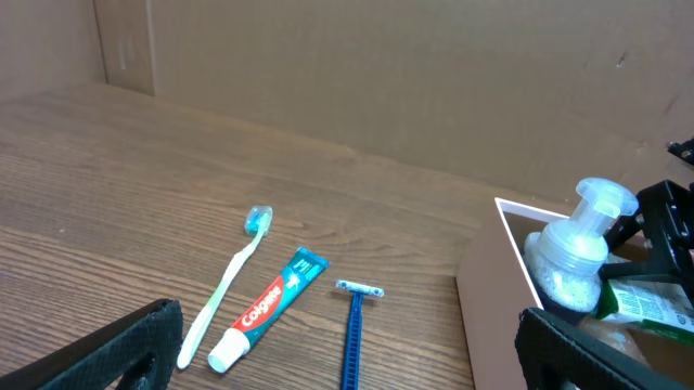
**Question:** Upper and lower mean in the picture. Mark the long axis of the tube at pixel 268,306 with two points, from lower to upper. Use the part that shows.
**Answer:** 212,368 and 317,252

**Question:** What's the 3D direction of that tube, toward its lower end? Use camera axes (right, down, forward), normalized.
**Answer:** [-0.36, 0.35, -0.86]

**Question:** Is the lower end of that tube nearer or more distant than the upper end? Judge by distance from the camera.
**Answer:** nearer

